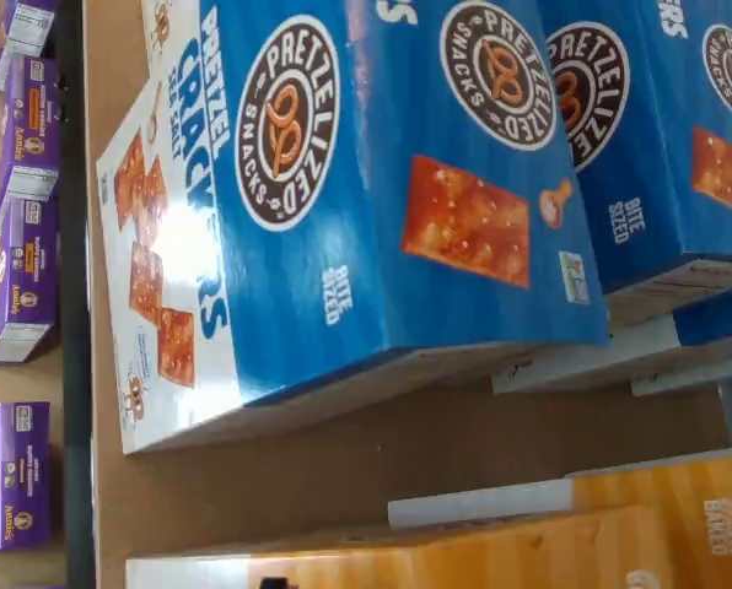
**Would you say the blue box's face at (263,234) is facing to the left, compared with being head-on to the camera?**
Yep.

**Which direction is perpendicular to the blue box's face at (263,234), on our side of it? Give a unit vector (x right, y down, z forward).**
x=-0.81, y=-0.04, z=-0.58

